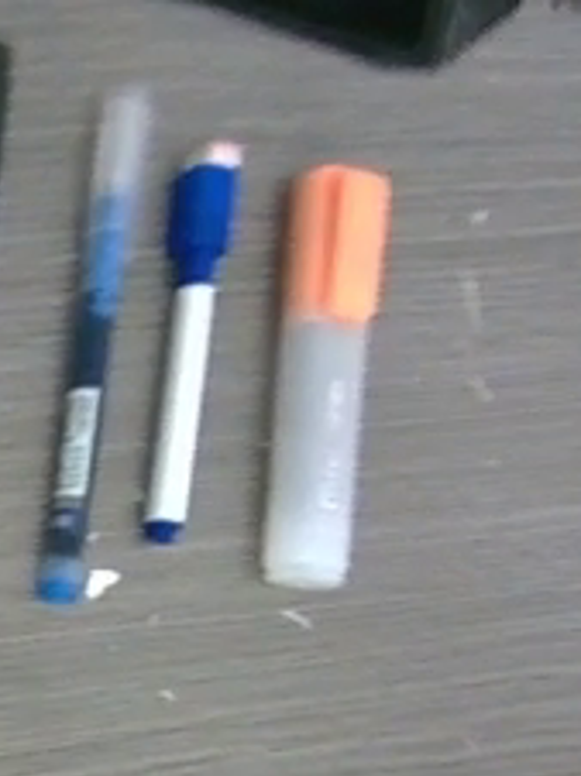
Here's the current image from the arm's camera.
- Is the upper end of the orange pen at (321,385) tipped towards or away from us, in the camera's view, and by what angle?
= Away by 17 deg.
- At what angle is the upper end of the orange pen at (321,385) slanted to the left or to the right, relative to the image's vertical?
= Right by 6 deg.
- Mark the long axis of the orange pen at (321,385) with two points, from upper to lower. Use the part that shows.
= (345,163) and (300,588)
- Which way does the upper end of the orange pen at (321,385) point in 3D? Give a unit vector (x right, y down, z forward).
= (0.02, -0.96, 0.29)
